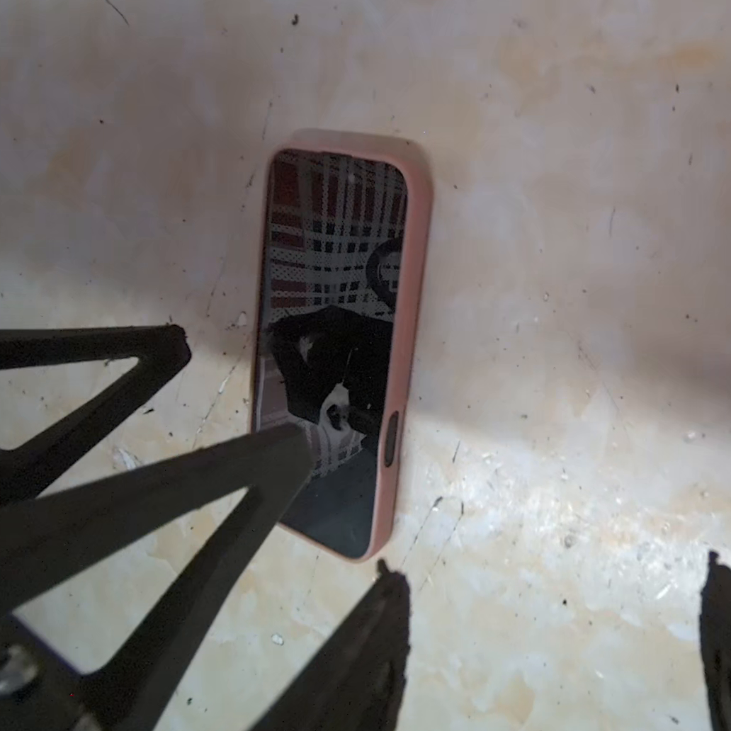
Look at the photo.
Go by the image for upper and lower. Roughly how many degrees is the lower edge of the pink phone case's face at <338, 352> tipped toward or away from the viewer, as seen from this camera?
7° away from the viewer.
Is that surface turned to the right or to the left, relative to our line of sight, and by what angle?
46° to the left.
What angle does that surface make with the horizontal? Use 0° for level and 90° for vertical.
2°.
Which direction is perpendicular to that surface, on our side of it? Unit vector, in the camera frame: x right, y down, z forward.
[-0.69, 0.11, -0.72]
